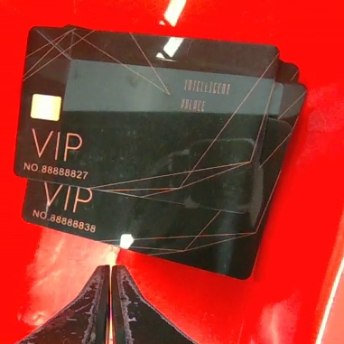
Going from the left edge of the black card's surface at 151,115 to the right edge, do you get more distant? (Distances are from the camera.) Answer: No
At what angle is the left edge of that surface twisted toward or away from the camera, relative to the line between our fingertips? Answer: 14° away from the camera
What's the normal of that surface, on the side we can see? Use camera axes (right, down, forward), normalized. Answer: (-0.10, -0.01, -0.99)
